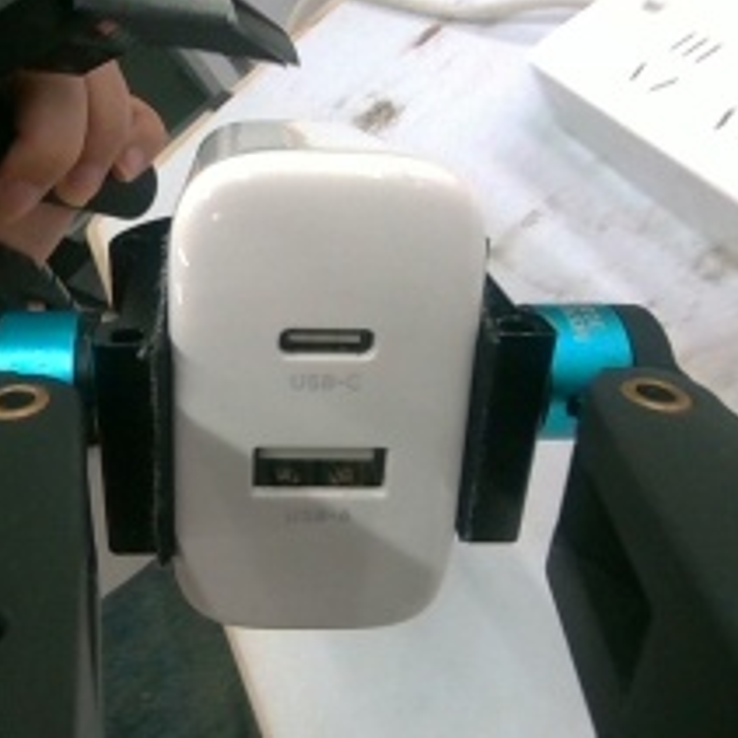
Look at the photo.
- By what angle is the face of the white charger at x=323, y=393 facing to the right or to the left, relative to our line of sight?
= right by 6 deg
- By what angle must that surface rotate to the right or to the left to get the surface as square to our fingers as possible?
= turn it right by 2 deg
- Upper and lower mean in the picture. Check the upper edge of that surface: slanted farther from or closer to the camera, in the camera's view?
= closer
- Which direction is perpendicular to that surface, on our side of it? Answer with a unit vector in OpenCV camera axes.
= x=0.15, y=0.31, z=-0.94
